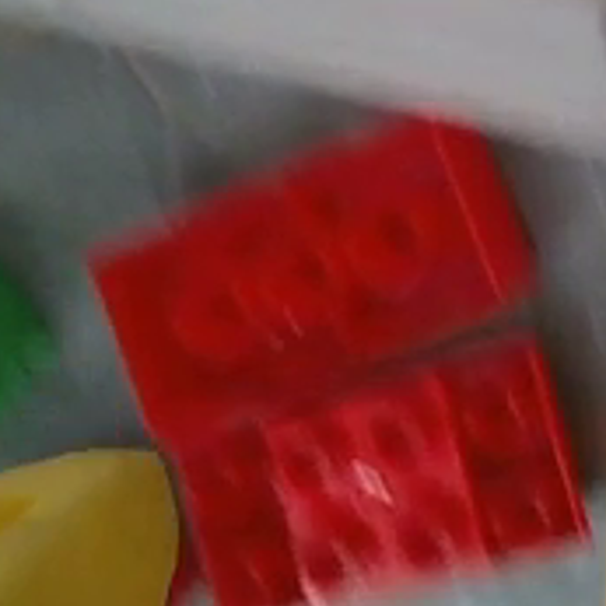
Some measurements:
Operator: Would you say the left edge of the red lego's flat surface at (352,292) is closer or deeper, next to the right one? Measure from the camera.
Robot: Deeper
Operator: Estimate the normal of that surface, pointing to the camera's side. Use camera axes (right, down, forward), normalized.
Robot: [-0.44, 0.19, -0.88]
